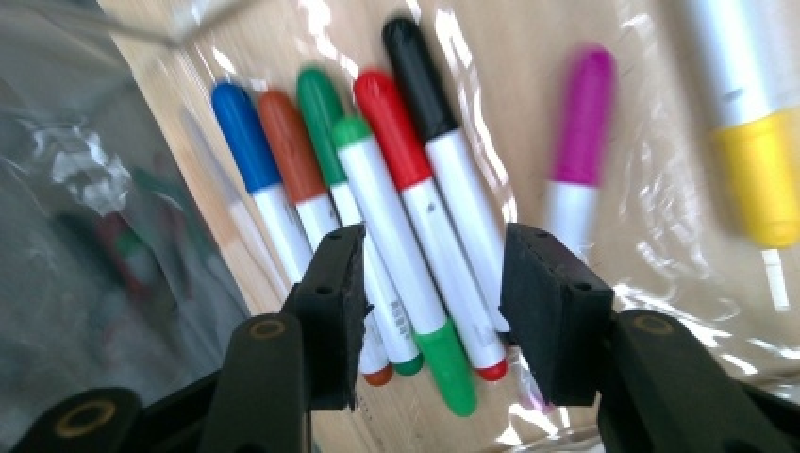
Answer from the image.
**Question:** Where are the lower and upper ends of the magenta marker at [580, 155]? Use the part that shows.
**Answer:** [563, 255] and [598, 45]

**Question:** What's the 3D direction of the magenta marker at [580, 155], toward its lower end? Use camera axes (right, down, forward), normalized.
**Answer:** (-0.08, 0.98, 0.20)

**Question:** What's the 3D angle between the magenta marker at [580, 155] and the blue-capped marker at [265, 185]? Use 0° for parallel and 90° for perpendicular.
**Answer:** 24°

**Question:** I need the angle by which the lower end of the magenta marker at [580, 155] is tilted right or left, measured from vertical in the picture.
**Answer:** 10° left

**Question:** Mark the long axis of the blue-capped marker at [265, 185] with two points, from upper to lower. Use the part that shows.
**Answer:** [222, 83] and [305, 278]

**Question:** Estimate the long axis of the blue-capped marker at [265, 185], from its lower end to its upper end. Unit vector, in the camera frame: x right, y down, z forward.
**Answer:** (-0.34, -0.92, -0.19)

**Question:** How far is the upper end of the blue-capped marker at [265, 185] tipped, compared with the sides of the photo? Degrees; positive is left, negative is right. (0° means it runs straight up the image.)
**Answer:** 23

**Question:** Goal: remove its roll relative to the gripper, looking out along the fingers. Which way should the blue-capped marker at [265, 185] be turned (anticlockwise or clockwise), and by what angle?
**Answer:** Turn it 20° clockwise

